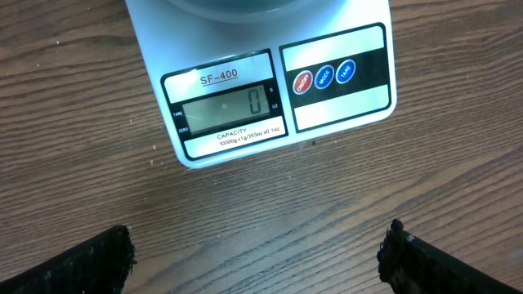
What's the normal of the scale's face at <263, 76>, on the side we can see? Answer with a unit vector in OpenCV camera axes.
x=0.12, y=0.27, z=-0.96
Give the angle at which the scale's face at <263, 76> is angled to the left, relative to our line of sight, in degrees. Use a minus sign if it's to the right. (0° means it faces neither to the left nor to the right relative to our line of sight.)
-7
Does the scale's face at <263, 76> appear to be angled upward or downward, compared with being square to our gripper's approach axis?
Up.
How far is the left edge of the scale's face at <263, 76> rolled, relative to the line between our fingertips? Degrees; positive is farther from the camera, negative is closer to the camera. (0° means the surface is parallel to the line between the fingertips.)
-7
